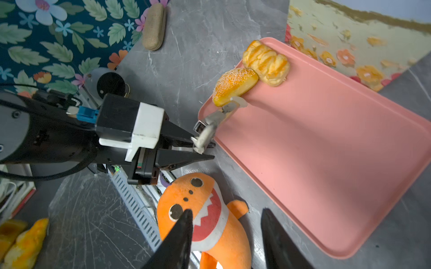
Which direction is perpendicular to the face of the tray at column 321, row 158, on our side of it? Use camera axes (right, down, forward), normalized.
(-0.34, -0.23, -0.91)

